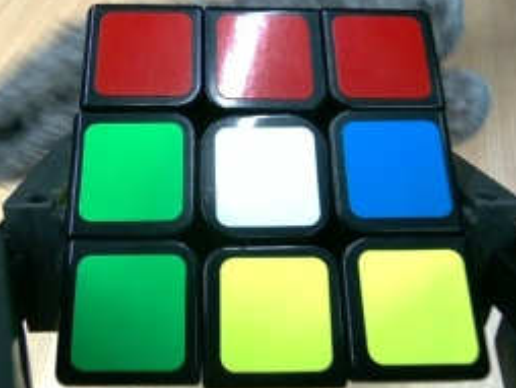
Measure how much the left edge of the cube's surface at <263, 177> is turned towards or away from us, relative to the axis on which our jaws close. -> 0 degrees
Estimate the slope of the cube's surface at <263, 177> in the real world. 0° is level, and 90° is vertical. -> 26 degrees
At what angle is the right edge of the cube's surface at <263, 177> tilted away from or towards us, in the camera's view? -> 6 degrees away
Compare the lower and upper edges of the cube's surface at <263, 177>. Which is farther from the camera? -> Upper
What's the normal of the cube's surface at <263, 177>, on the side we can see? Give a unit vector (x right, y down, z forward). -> [0.10, -0.17, -0.98]
